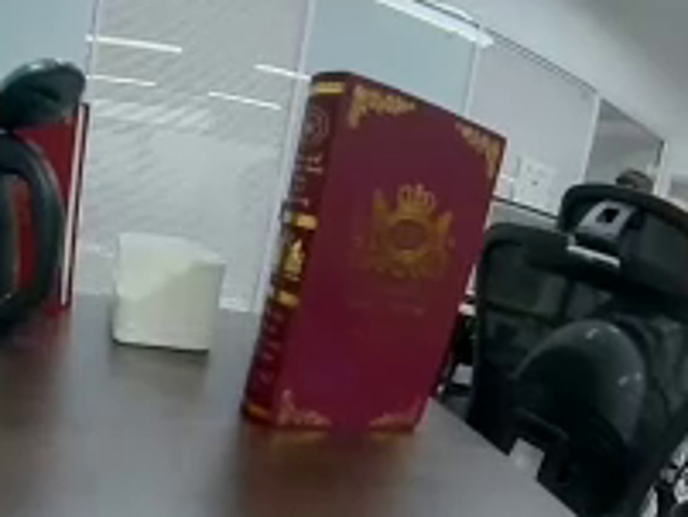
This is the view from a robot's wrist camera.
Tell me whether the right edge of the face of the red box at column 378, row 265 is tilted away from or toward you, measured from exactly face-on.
Away
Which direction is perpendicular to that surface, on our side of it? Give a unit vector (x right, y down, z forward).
[0.55, 0.18, -0.82]
